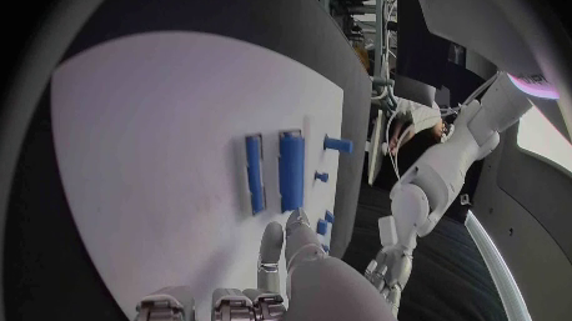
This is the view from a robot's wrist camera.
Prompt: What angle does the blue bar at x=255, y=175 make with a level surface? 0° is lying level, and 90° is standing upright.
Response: 2 deg

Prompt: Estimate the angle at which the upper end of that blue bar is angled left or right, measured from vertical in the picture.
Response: 5 deg left

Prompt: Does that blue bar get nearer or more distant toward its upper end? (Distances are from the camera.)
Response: nearer

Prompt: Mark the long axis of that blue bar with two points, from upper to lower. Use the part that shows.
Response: x=252, y=136 and x=259, y=213

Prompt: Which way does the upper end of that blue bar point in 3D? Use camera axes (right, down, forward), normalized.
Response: [-0.04, -0.99, -0.15]

